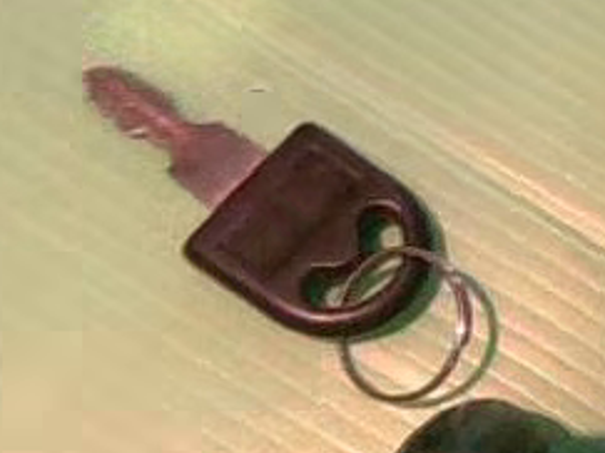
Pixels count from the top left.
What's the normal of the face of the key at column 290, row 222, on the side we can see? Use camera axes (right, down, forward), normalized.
x=-0.14, y=-0.45, z=-0.88
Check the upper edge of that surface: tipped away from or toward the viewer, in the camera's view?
Away from the viewer
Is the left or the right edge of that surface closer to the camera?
The right edge
